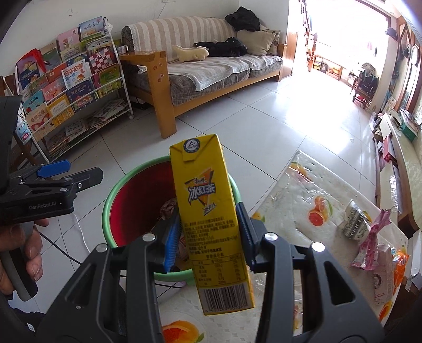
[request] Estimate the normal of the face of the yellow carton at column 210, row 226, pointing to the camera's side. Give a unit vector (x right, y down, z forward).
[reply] [-0.14, -0.28, -0.95]
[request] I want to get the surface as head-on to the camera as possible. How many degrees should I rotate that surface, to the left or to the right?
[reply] Turn it to the right by 8 deg
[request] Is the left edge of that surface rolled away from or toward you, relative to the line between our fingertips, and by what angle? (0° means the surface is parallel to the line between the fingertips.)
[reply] Away from me by 9 deg
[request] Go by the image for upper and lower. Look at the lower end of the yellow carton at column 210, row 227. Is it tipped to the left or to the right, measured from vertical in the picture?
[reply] To the right
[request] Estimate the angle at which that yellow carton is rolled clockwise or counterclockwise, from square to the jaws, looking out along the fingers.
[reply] Counterclockwise by 13 deg
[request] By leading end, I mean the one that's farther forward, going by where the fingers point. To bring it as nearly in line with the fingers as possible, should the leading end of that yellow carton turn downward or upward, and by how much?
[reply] Turn it downward by 55 deg
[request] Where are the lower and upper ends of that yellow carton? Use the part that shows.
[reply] column 228, row 313 and column 193, row 137
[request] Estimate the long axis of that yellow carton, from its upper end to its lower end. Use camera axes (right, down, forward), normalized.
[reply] [0.19, 0.94, -0.30]
